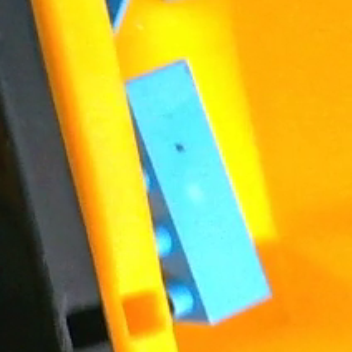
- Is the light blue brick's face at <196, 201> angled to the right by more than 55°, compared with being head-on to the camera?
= no
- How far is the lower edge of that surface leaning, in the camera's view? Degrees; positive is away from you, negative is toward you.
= -8
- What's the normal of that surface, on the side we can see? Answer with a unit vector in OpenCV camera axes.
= x=0.60, y=-0.14, z=-0.79
